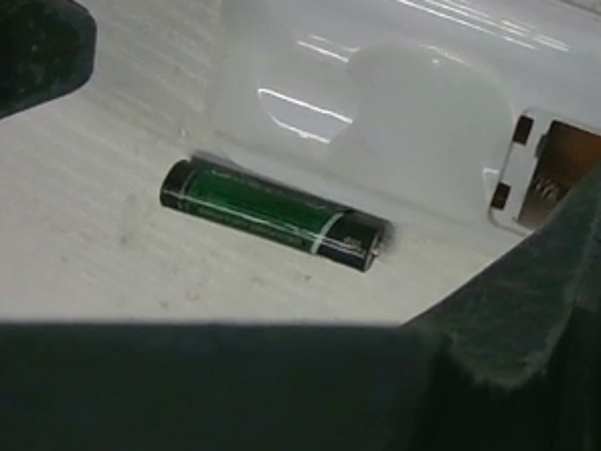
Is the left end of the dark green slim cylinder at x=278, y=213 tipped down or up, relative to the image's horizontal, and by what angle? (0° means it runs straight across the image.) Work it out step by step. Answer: Ends: left x=167, y=175; right x=382, y=248
Result: 19° up
